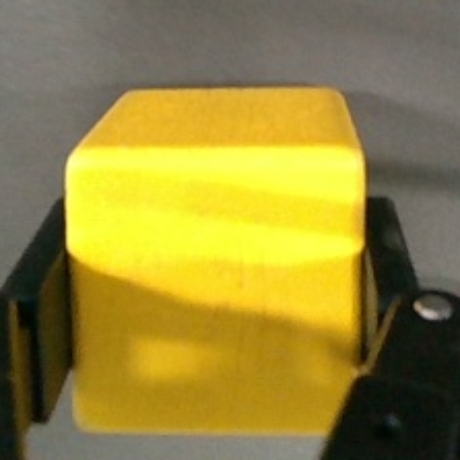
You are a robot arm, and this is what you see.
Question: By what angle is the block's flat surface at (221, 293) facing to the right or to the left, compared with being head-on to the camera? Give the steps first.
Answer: Normal (right, down, forward): x=-0.05, y=0.33, z=-0.94
Result: 4 deg left

